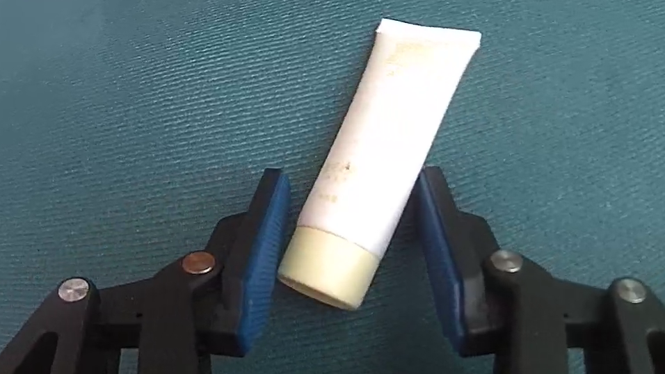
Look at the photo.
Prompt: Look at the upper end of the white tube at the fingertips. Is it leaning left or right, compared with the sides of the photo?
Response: Right.

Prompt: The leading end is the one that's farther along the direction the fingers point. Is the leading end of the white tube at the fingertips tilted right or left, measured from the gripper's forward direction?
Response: Right.

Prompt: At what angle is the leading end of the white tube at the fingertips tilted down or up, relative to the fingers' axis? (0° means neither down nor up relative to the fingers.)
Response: Up by 34 deg.

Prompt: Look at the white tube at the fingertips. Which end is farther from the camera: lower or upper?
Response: The upper end.

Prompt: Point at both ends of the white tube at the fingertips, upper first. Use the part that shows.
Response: x=436, y=14 and x=311, y=297

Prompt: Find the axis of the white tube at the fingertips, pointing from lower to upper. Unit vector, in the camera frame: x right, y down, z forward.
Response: (0.41, -0.83, 0.38)

